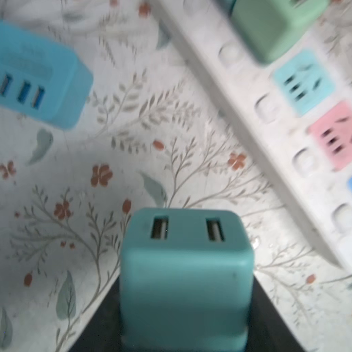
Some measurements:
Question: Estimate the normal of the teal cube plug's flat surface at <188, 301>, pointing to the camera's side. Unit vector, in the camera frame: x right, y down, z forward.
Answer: [-0.06, 0.27, -0.96]

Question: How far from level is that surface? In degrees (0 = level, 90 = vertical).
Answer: 16 degrees

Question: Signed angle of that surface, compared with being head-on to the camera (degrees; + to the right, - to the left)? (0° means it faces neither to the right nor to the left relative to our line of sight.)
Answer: -1

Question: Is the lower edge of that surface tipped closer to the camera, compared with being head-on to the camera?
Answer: no

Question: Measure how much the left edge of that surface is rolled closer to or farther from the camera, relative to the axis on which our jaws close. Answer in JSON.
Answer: {"direction": "farther", "degrees": 2}

